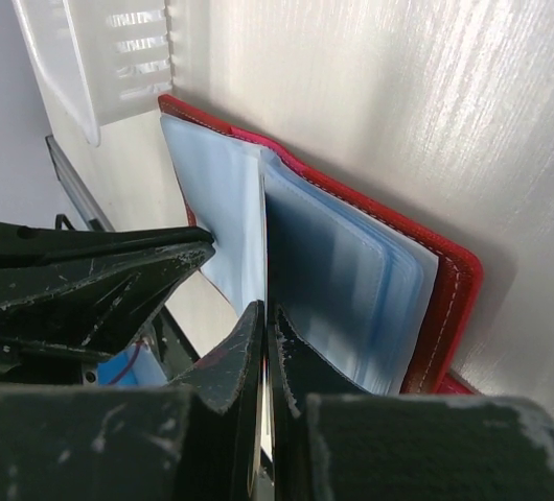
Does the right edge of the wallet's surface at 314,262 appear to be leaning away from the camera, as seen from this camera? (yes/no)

no

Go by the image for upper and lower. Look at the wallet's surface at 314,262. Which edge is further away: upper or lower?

lower

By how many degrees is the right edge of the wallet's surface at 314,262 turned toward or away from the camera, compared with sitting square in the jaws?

toward by 54 deg

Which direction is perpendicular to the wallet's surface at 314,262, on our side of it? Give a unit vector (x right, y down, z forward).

(-0.80, 0.36, -0.47)

